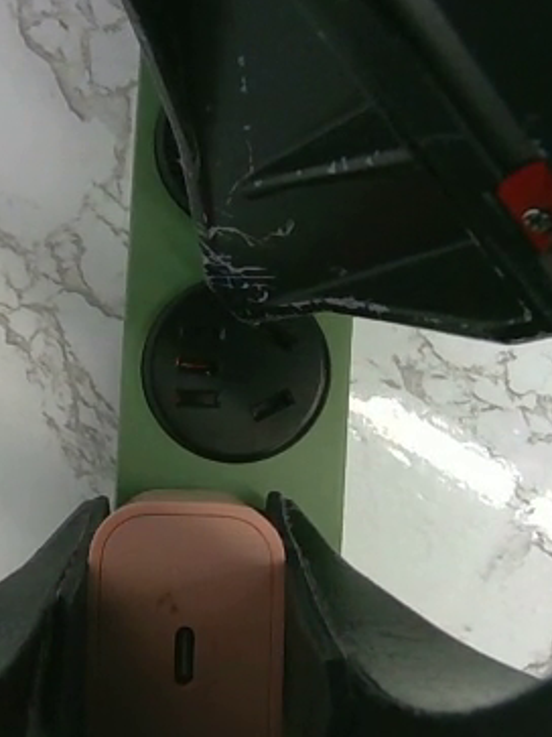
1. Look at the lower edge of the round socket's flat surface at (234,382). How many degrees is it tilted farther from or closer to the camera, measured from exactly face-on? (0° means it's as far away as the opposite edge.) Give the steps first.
Normal (right, down, forward): x=0.14, y=-0.13, z=-0.98
Result: Closer by 6 degrees
